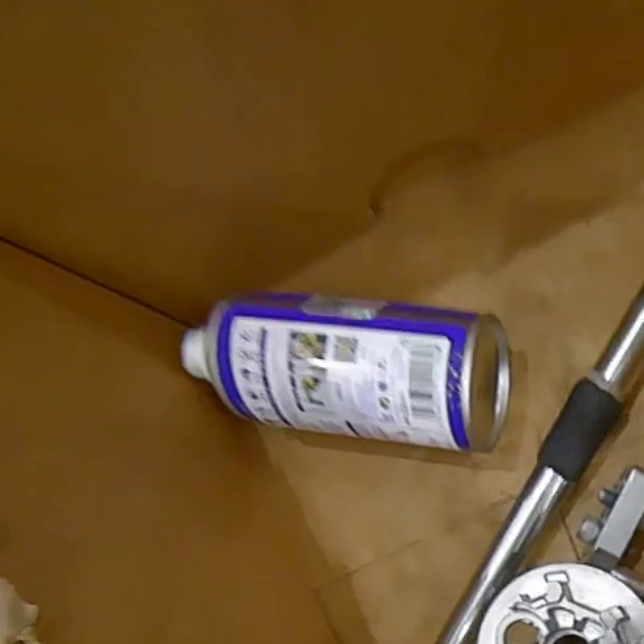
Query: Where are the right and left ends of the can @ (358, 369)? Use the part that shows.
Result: (510, 386) and (181, 352)
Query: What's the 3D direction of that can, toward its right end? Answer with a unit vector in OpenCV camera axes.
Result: (0.85, 0.01, -0.53)
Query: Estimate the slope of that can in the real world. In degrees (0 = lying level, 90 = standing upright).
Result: 1°
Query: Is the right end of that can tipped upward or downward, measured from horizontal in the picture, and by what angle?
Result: 6° downward
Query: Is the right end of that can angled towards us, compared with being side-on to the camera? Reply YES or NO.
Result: YES
